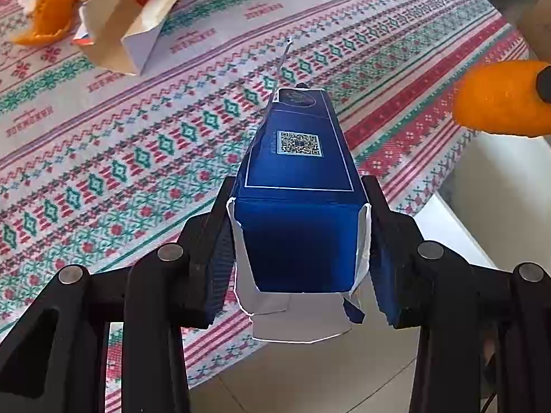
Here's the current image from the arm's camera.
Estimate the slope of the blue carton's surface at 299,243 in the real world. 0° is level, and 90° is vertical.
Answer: 43°
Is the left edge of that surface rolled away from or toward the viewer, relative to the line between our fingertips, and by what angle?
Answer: toward the viewer by 3°
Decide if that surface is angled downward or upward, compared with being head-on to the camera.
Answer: downward
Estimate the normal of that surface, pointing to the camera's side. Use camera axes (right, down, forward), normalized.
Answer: x=-0.01, y=0.45, z=-0.90
